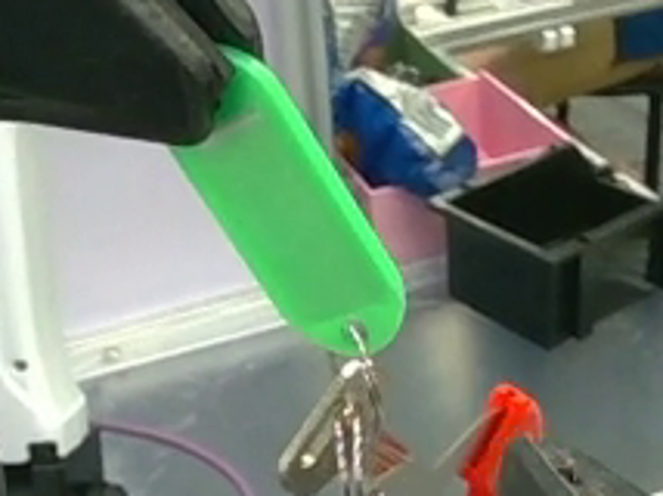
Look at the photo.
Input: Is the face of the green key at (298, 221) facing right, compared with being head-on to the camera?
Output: Nope.
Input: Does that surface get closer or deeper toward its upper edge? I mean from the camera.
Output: Closer.
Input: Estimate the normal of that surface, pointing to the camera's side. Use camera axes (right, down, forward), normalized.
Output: x=-0.45, y=0.47, z=-0.76
